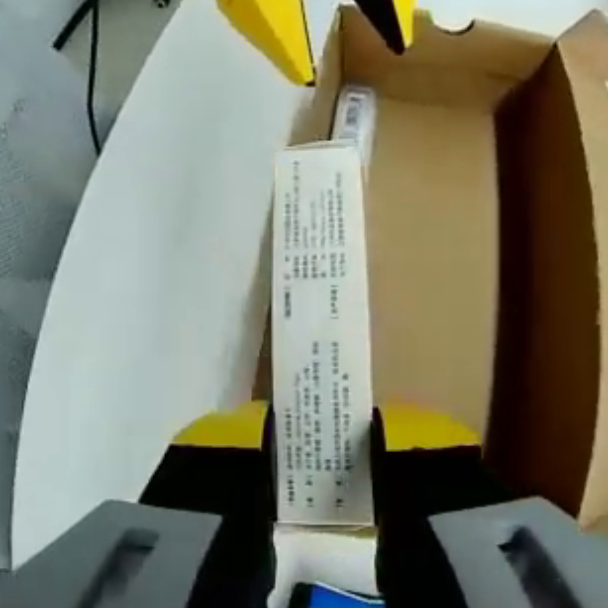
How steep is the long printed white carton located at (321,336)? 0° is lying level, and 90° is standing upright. 3°
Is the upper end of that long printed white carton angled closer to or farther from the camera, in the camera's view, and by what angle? 5° farther
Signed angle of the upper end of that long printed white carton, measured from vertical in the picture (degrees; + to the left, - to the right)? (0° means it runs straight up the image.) 1
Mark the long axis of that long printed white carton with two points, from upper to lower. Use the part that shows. (319,141) and (323,528)
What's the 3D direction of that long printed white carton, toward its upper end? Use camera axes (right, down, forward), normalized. (0.00, -0.99, 0.15)
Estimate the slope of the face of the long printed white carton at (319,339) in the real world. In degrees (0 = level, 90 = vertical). 5°
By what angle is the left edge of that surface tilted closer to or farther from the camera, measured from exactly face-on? 7° farther
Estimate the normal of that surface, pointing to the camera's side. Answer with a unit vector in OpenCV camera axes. (-0.16, -0.15, -0.98)
